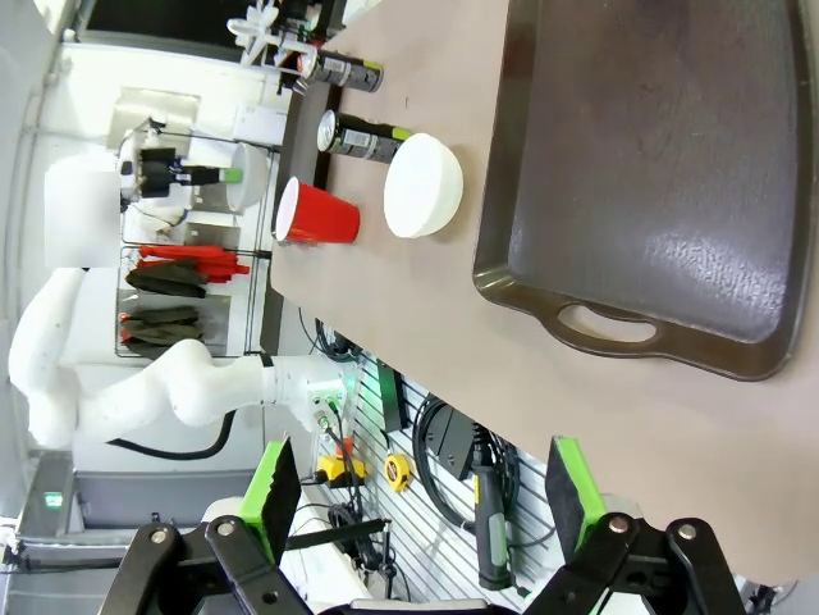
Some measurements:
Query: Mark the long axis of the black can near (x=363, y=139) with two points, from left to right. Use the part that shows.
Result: (x=318, y=131) and (x=408, y=147)
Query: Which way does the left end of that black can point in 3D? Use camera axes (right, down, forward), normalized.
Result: [-0.88, -0.03, -0.47]
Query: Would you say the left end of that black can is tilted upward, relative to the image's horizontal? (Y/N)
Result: Y
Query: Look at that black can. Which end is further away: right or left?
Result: Right
